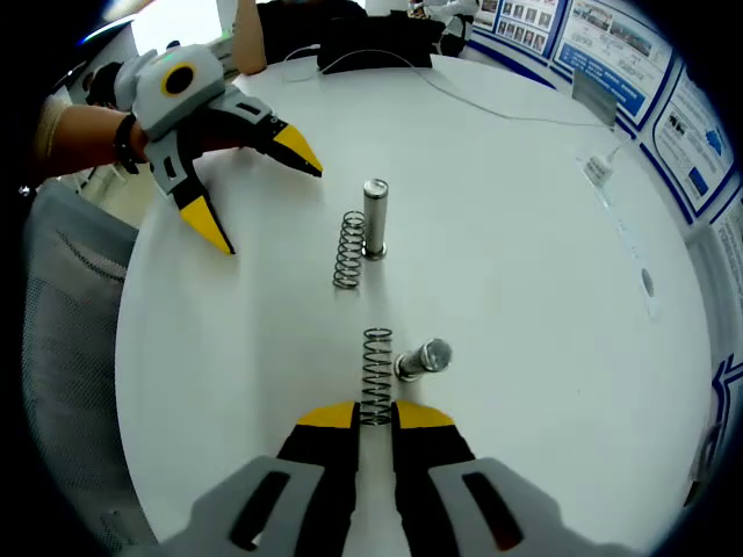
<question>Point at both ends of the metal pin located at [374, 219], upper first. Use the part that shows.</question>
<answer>[375, 179] and [374, 259]</answer>
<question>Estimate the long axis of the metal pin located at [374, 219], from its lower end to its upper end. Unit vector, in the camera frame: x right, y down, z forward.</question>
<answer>x=0.00, y=-0.42, z=-0.91</answer>
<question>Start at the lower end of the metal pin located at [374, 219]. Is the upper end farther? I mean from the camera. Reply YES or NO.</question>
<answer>NO</answer>
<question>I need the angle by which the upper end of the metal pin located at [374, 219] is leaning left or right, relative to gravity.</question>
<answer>1° left.</answer>
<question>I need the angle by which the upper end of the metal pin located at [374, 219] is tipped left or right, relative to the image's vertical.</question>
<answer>1° right.</answer>
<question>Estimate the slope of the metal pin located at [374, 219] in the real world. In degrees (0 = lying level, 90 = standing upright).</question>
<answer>89°.</answer>
